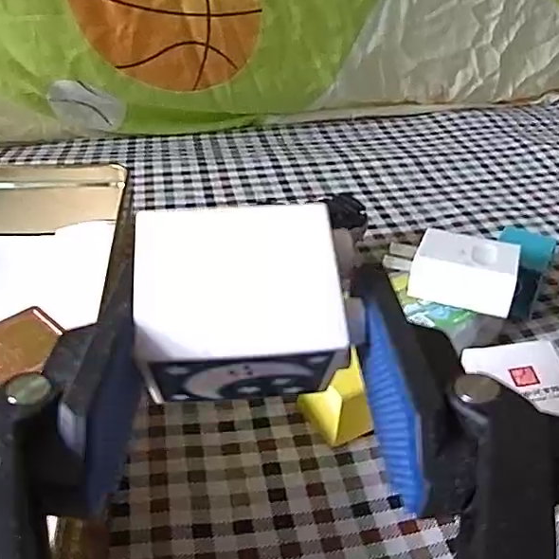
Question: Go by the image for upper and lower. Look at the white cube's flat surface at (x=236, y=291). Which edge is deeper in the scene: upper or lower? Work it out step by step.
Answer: Normal (right, down, forward): x=0.05, y=-0.41, z=-0.91
Result: The upper edge

